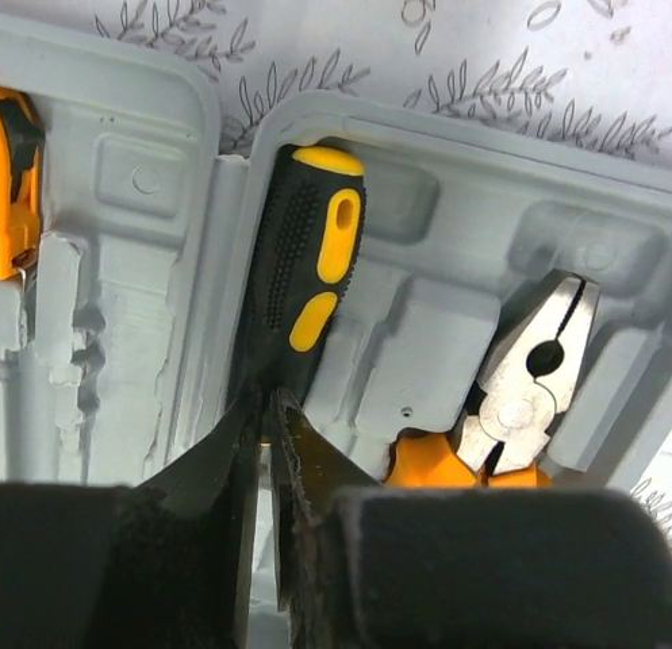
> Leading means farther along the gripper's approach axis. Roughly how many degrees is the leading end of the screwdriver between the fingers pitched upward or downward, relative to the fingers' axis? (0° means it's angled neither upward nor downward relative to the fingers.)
66° up
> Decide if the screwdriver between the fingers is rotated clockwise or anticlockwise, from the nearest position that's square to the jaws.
clockwise
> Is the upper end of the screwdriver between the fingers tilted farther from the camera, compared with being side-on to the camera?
no
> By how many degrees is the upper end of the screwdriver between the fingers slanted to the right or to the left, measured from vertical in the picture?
15° right
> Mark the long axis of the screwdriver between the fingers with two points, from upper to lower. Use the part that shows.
[334, 147] and [262, 412]
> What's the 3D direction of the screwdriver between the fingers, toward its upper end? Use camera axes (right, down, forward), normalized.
x=0.28, y=-0.88, z=-0.39
